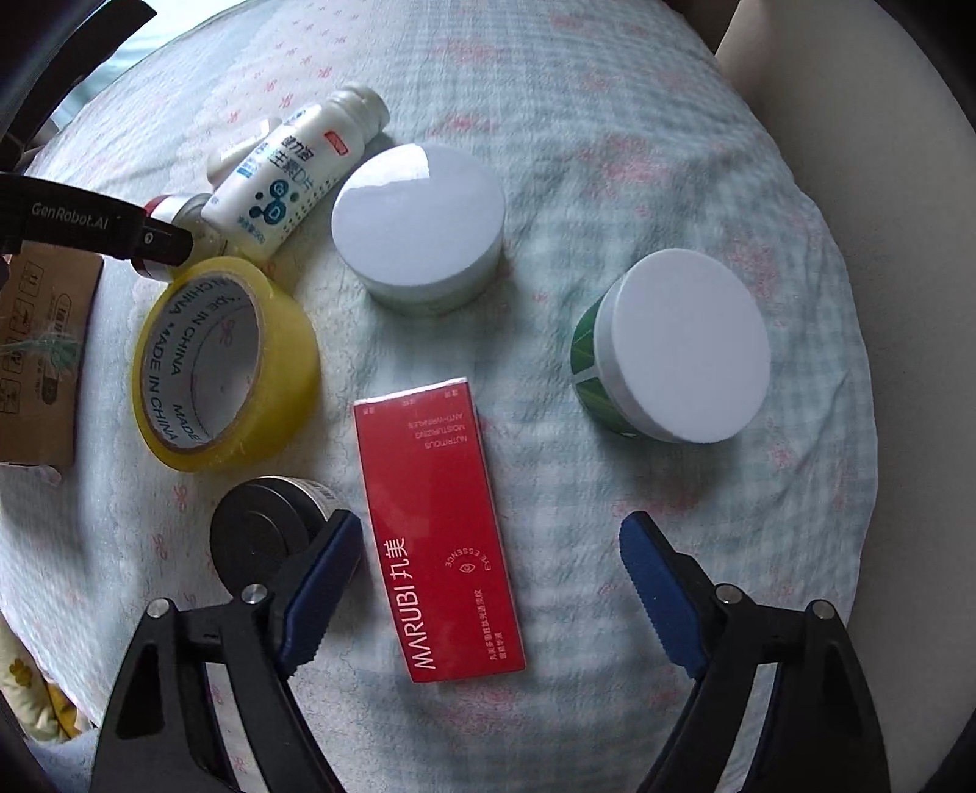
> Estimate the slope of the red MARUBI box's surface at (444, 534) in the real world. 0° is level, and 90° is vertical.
1°.
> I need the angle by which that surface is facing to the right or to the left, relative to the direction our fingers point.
0°.
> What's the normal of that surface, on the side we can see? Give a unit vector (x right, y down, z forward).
(0.00, -0.14, -0.99)
